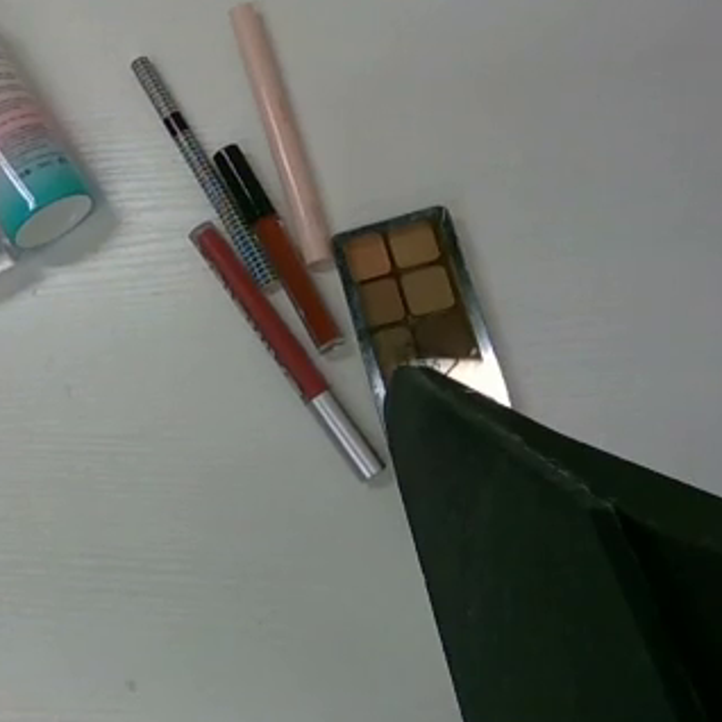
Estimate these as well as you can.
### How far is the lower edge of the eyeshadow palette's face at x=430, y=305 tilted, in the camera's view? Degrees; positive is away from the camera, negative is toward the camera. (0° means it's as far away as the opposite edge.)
-8

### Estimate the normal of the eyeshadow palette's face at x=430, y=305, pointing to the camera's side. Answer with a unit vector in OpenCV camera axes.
[-0.04, -0.07, -1.00]

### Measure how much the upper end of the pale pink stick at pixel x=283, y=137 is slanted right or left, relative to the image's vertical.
Left by 18 degrees.

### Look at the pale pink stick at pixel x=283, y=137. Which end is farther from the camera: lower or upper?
The upper end.

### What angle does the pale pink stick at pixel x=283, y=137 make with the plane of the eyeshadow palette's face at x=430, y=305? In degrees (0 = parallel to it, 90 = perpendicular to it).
1 degree.

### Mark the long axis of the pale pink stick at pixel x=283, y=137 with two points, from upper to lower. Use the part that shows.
x=241, y=5 and x=324, y=267

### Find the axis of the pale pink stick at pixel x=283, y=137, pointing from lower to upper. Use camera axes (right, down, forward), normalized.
[-0.28, -0.95, 0.10]

